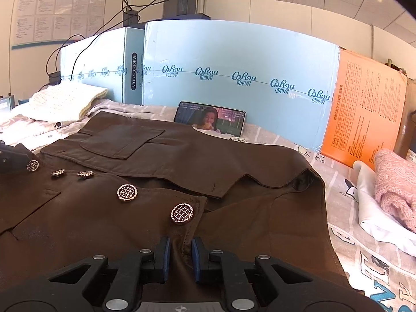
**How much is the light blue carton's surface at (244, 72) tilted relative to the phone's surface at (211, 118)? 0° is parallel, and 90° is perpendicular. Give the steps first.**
Normal (right, down, forward): [-0.27, 0.31, -0.91]
Other normal: [-0.14, -0.30, -0.94]
Result: 36 deg.

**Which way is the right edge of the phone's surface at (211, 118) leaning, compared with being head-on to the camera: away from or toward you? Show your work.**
Normal (right, down, forward): [-0.14, -0.30, -0.94]
Result: Toward.

